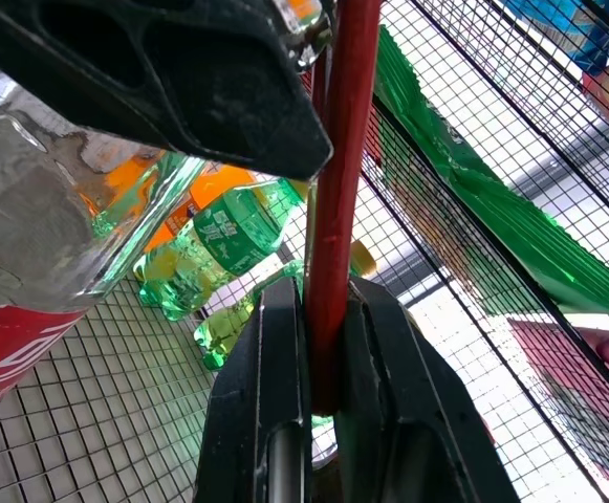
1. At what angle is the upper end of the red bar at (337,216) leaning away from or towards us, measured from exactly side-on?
8° towards us
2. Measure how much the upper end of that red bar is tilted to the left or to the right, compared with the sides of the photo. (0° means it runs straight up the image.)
6° to the right
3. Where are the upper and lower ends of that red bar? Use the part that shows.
(358,0) and (316,413)
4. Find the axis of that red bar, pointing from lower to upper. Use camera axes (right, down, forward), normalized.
[0.08, -0.97, -0.21]
